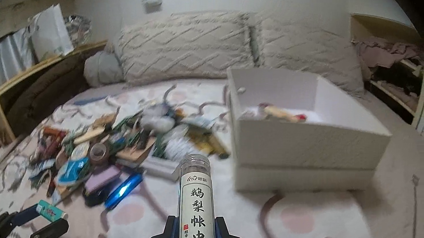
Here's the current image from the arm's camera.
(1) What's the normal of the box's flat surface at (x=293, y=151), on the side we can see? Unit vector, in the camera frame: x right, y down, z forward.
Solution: (-0.06, 0.43, -0.90)
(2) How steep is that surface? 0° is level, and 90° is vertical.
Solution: 89°
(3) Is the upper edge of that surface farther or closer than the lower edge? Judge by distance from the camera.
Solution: closer
